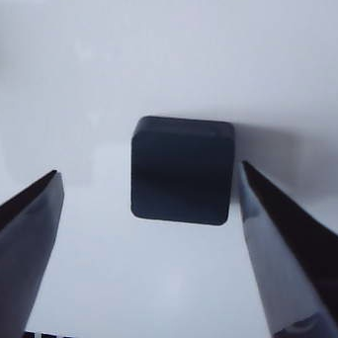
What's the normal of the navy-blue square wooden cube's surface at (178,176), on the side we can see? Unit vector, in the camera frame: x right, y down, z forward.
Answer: [-0.10, 0.47, -0.88]
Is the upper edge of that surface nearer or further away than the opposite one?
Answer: Nearer.
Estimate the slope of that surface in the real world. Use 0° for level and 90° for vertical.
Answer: 2°.
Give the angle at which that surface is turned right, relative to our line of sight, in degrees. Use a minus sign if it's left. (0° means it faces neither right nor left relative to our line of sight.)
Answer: -5
